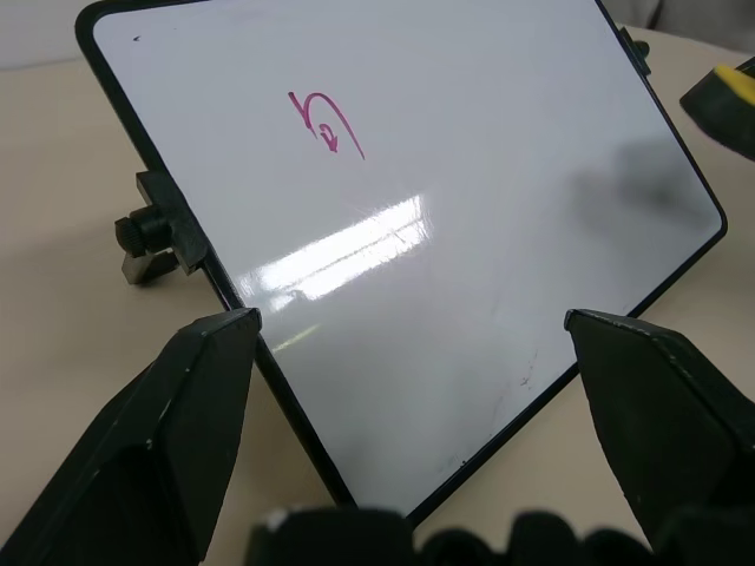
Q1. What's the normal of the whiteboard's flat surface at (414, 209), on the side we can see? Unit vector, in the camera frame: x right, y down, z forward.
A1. x=0.41, y=-0.25, z=-0.88

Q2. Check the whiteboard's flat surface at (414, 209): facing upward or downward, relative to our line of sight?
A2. upward

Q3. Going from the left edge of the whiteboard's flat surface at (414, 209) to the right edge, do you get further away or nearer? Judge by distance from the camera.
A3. further away

